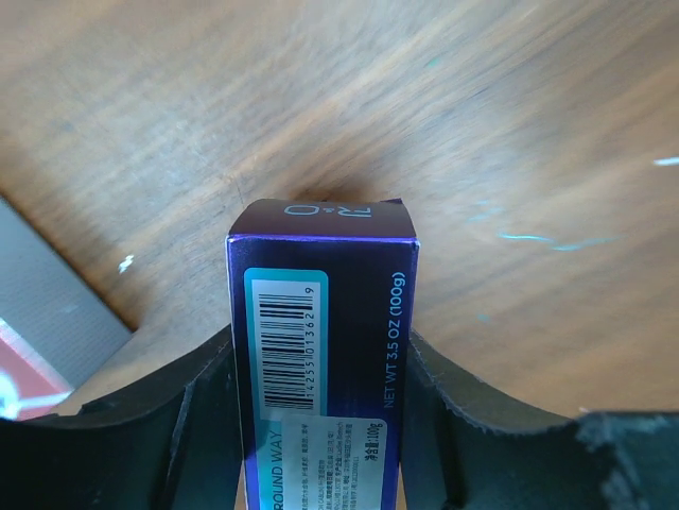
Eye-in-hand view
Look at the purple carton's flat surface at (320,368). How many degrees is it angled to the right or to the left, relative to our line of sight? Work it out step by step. Normal (right, down, forward): x=-0.07, y=0.30, z=-0.95
Result: 7 degrees left
